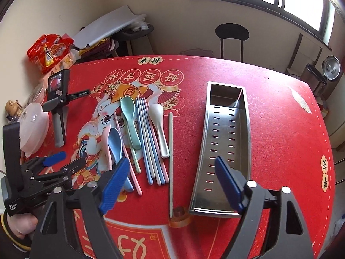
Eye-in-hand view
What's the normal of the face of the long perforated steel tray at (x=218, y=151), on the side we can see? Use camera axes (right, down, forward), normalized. (-0.10, -0.48, -0.87)
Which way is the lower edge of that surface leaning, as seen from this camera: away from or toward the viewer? toward the viewer
